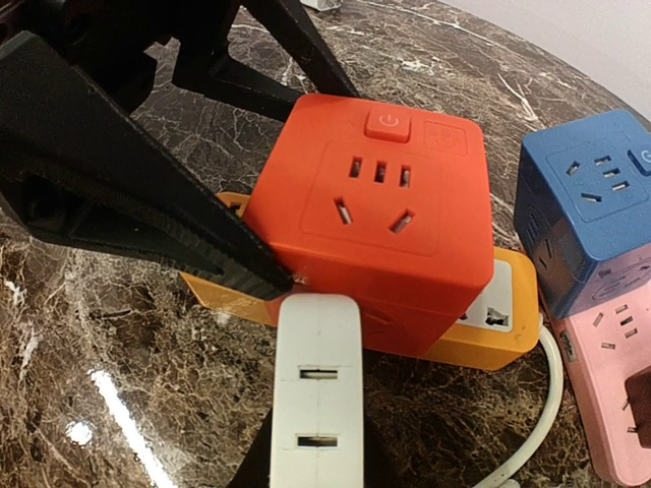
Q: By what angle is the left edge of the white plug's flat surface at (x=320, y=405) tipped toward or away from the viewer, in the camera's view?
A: 1° toward
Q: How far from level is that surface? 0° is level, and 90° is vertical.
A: 1°
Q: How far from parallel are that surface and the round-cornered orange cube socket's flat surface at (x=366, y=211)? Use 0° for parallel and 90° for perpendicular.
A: 2°
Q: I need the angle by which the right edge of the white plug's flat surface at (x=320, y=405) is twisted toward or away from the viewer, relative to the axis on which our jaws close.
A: 0°
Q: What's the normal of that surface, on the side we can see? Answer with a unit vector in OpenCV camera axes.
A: x=0.02, y=-0.54, z=-0.84
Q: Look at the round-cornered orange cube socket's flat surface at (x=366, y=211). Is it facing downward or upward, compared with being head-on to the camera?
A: Up
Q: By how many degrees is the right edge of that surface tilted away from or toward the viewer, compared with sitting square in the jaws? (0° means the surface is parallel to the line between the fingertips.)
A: 1° toward
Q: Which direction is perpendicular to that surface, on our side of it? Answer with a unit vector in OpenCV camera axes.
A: x=0.00, y=-0.52, z=-0.85
